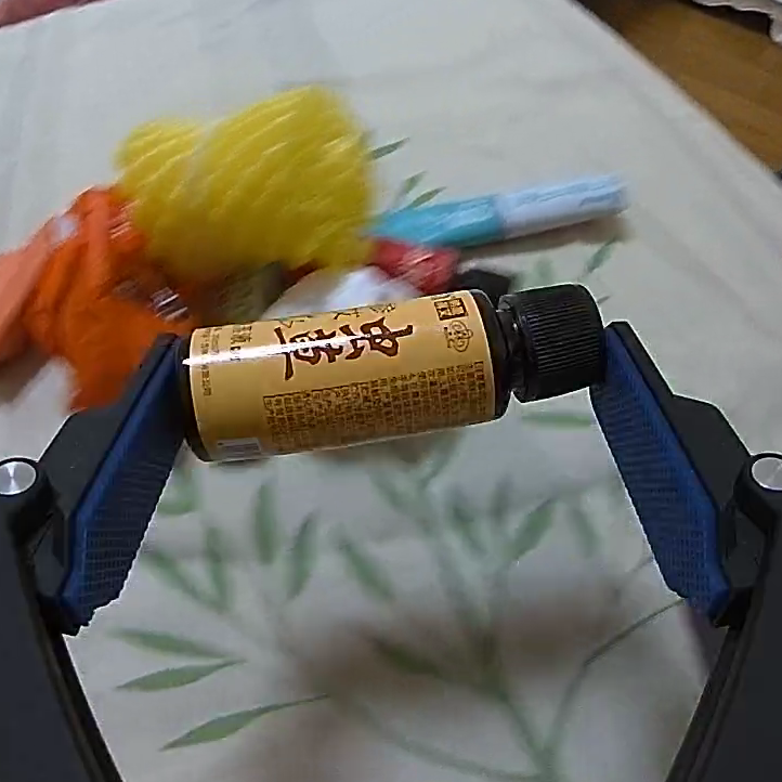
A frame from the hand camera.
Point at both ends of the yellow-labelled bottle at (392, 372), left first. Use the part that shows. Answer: (179, 411) and (601, 320)
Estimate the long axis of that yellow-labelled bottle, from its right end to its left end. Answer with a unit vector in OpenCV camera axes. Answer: [-0.97, 0.21, -0.07]
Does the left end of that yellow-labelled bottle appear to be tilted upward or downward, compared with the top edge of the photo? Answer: Down.
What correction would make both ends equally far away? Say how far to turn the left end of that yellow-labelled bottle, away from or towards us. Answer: Turn it 5 degrees away from us.
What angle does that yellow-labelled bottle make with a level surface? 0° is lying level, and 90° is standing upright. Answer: 3 degrees.
